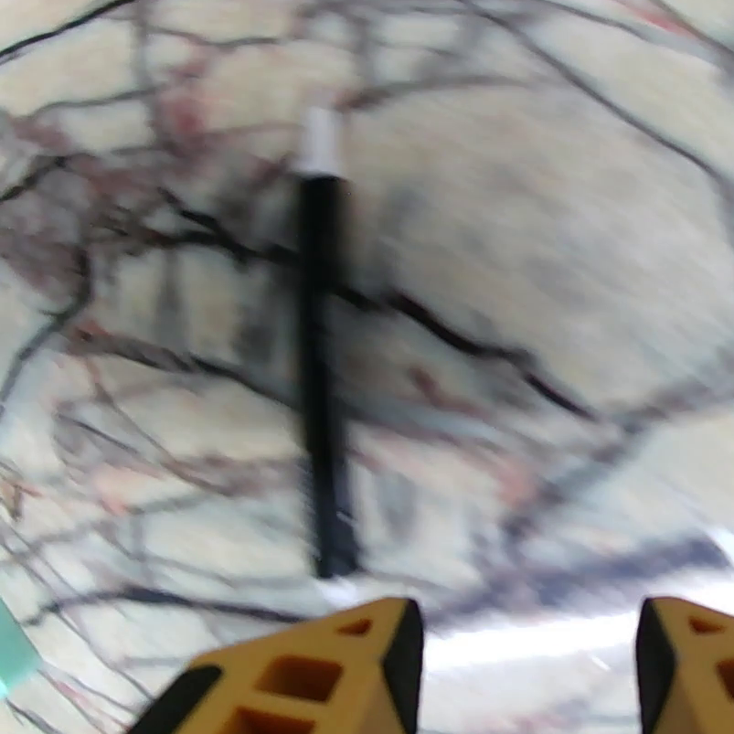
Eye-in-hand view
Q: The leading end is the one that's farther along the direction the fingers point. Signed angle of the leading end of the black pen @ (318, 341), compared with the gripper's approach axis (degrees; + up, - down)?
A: 61
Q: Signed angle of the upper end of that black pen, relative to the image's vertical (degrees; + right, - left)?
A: -2
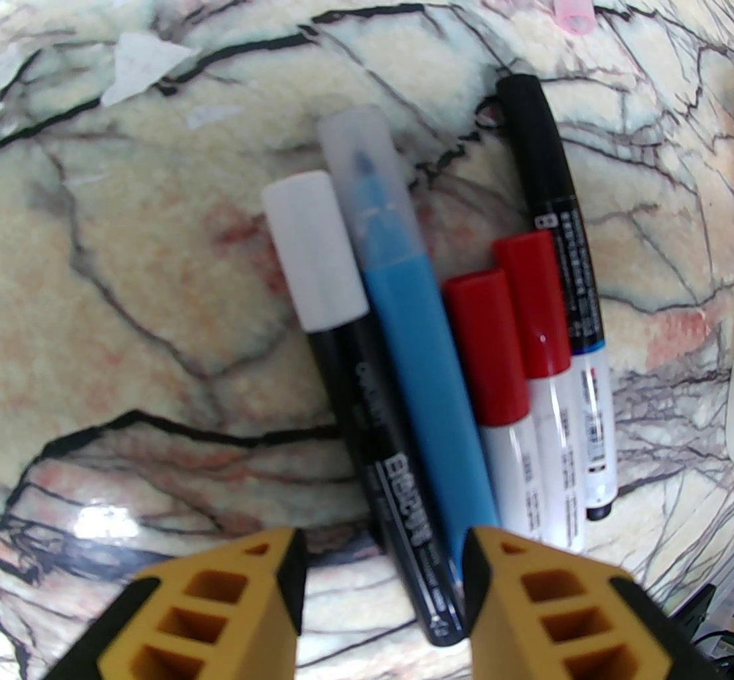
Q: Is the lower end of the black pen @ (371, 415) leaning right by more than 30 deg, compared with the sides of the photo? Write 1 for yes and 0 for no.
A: 0
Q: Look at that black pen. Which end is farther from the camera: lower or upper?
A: lower
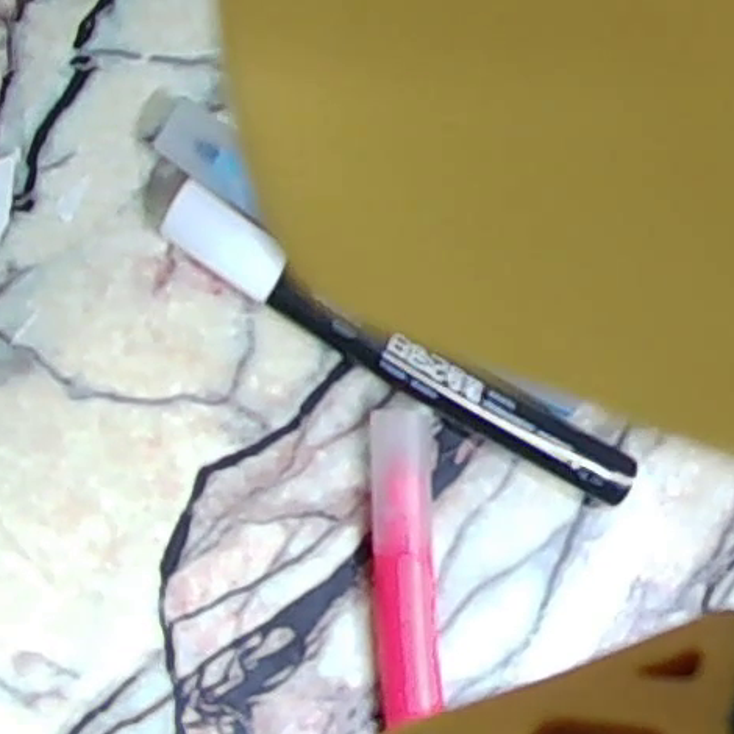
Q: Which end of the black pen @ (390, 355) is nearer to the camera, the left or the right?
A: left
